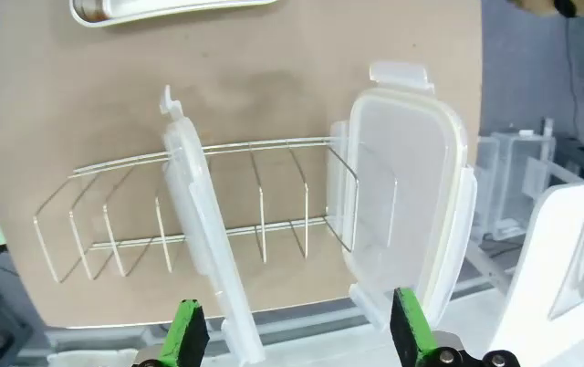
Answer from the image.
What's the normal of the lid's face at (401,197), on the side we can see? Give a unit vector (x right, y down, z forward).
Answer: (-0.96, 0.09, -0.27)
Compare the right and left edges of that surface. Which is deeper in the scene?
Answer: The left edge
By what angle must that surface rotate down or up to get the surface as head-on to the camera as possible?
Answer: Turn it up by 9 degrees
